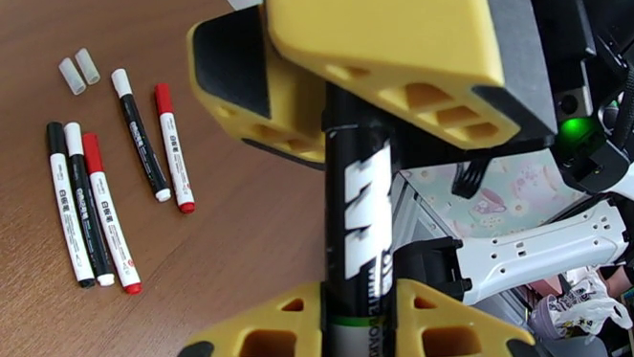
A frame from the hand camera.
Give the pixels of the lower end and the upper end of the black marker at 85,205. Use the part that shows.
108,285 and 71,122
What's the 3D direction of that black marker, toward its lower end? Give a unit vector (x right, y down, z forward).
x=0.40, y=0.89, z=-0.22
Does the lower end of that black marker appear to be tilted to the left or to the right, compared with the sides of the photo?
to the right
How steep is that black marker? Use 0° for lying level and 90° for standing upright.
1 degree
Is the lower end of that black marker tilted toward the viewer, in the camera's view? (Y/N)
Y
